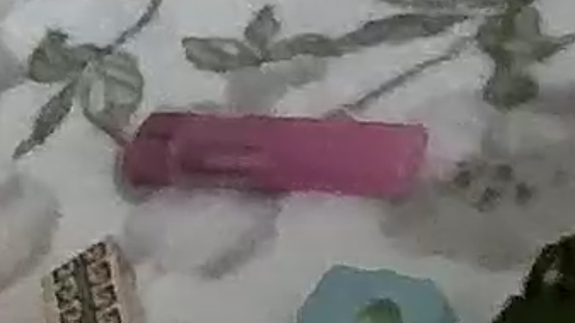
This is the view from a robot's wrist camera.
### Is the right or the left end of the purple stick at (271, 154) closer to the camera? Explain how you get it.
Ends: left (117, 152); right (426, 163)
Axis, right to left (right, down, forward): [-0.93, -0.08, 0.36]
Result: Right.

